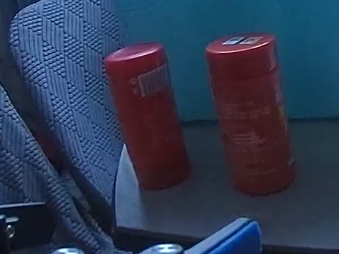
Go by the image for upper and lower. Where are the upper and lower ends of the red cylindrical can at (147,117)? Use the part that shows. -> (134,44) and (165,188)
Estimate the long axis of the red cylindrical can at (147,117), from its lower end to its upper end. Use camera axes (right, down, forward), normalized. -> [-0.20, -0.90, -0.39]
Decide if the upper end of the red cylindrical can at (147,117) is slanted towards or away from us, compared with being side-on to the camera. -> Towards us.
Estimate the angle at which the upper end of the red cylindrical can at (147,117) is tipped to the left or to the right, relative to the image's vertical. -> To the left by 12°.
